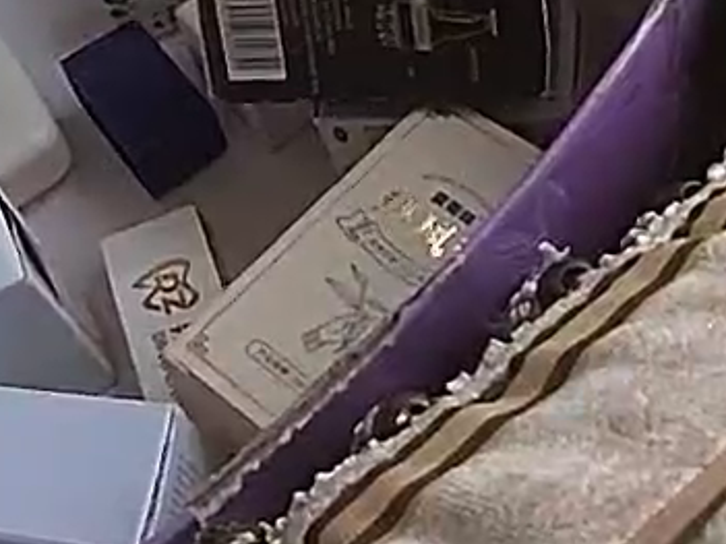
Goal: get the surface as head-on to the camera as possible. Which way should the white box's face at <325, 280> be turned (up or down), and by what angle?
turn it down by 34 degrees
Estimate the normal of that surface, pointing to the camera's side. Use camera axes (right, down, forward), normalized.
x=-0.08, y=-0.56, z=-0.83
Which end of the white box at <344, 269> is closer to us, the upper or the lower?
the lower end
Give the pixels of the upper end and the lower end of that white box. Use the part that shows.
<495, 111> and <192, 424>
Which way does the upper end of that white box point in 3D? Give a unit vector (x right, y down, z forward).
x=0.63, y=-0.67, z=0.39
